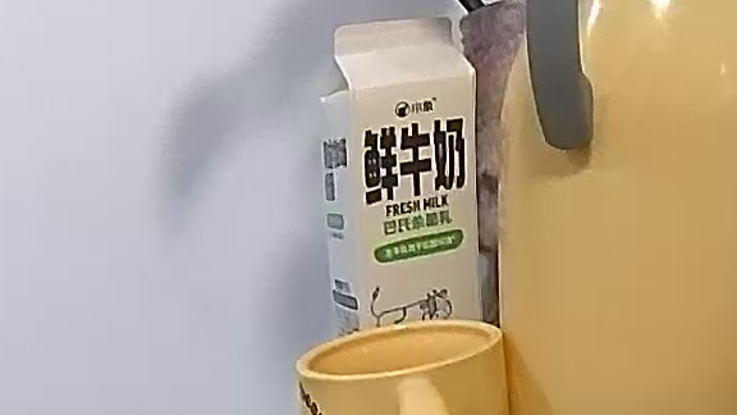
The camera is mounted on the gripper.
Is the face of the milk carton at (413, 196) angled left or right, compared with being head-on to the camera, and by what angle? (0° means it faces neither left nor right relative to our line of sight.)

Right by 17 degrees

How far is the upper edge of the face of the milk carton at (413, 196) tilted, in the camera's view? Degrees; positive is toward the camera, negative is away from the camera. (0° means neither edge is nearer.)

1

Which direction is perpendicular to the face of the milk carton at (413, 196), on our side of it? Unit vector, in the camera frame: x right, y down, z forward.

(0.25, 0.02, -0.97)

